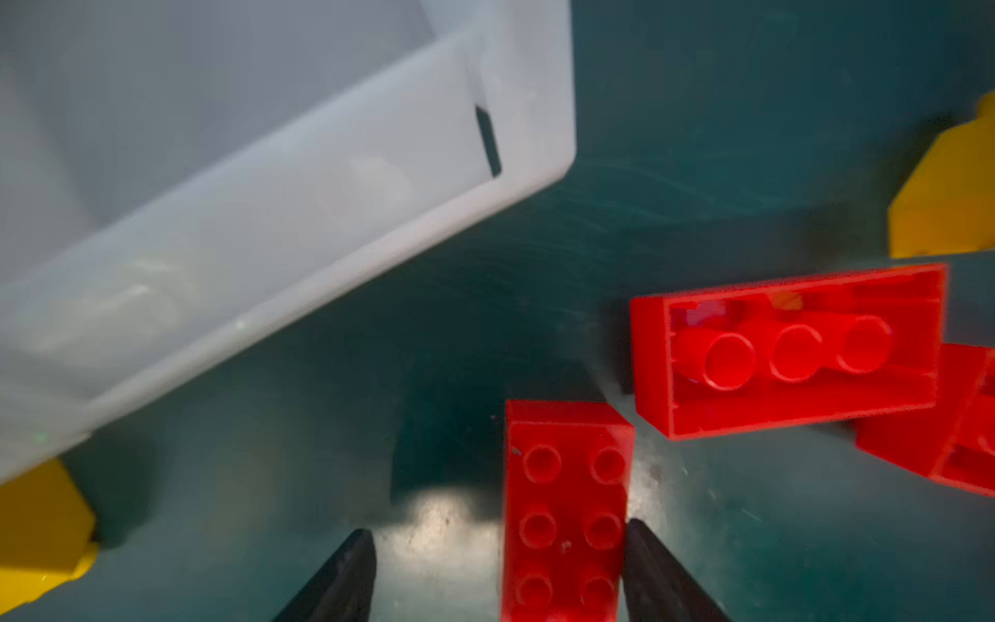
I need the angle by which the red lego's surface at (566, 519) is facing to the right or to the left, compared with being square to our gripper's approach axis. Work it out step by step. Normal (right, down, forward): [0.02, 0.02, -1.00]
Fingers: [-0.03, -0.38, 0.93]
Result: to the left by 1°
